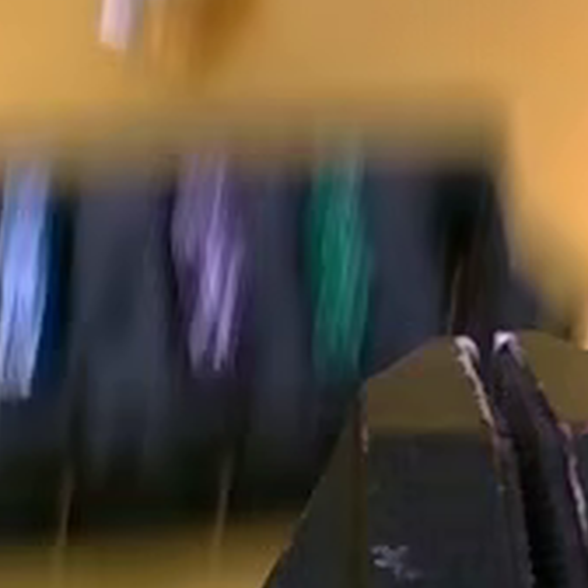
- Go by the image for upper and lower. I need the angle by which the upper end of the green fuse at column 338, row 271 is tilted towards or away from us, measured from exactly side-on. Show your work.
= Ends: upper column 335, row 166; lower column 342, row 376
Axis, lower to upper (right, down, forward): [-0.02, -0.94, 0.35]
Result: Away from us by 22°
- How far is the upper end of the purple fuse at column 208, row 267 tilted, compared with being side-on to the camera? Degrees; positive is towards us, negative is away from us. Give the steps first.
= Ends: upper column 203, row 162; lower column 213, row 373
Axis, lower to upper (right, down, forward): [-0.07, -0.94, 0.34]
Result: -22
